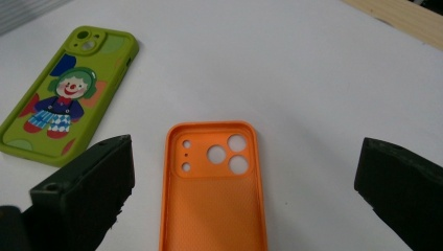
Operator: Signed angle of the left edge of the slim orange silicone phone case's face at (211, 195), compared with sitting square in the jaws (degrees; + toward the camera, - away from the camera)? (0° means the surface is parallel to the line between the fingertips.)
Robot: -3
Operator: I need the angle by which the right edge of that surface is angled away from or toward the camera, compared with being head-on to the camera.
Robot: 5 deg toward the camera
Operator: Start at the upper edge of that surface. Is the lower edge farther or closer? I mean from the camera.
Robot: Closer
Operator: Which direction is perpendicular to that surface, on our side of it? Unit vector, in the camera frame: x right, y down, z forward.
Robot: [-0.05, -0.44, -0.89]
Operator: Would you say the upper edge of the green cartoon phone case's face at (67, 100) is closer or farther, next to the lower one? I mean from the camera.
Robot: Farther
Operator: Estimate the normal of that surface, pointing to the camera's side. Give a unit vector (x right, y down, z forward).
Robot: [-0.03, -0.44, -0.90]
